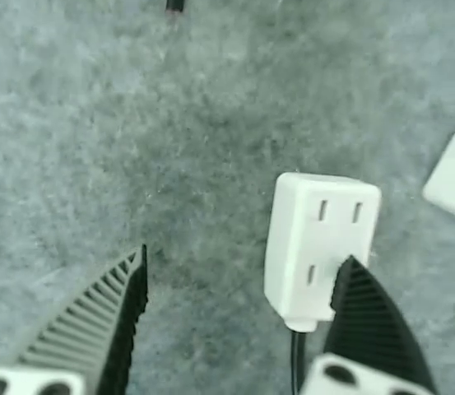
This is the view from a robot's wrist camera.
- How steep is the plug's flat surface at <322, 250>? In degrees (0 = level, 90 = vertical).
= 3 degrees.
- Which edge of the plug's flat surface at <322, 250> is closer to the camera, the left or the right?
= Left.
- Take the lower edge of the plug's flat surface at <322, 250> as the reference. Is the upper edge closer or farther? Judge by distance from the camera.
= Closer.
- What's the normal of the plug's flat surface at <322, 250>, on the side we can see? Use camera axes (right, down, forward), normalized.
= x=0.23, y=0.15, z=-0.96
